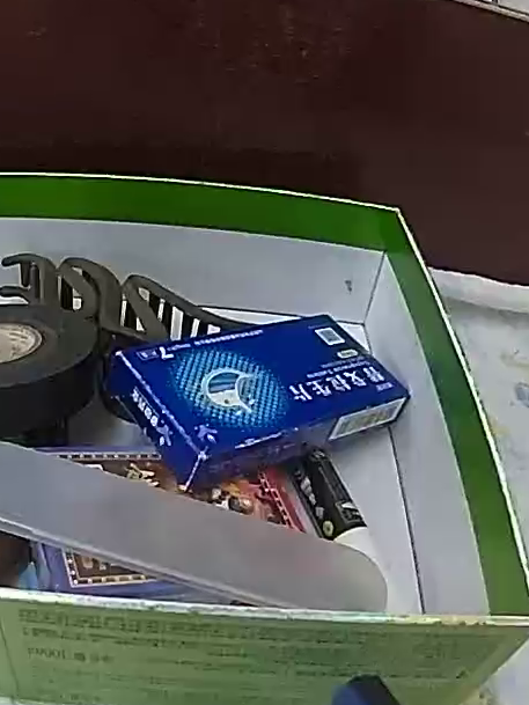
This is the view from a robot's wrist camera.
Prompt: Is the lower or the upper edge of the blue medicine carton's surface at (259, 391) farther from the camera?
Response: the upper edge

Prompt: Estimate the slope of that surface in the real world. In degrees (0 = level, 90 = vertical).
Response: 5°

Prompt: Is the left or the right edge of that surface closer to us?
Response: the left edge

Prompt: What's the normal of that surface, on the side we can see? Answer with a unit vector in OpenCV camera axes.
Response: x=0.25, y=-0.77, z=-0.59

